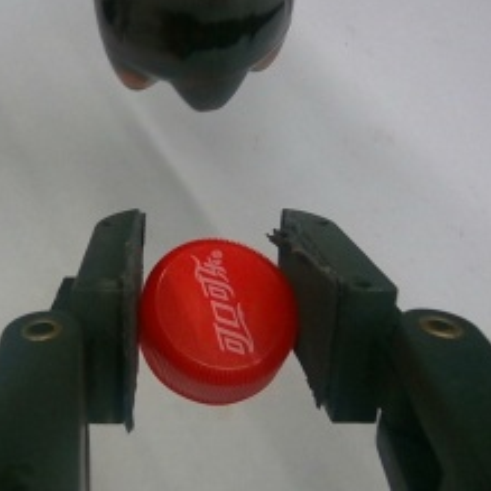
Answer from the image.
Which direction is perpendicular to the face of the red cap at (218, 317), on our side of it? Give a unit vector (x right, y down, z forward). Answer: [0.23, -0.49, -0.84]
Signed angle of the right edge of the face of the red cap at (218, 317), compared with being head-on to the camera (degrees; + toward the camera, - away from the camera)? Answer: -11
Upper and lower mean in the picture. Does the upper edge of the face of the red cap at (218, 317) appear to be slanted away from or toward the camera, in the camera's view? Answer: away
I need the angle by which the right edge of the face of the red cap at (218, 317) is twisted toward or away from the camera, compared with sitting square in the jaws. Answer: 5° away
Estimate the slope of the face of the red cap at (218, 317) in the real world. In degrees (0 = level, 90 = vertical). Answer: 8°
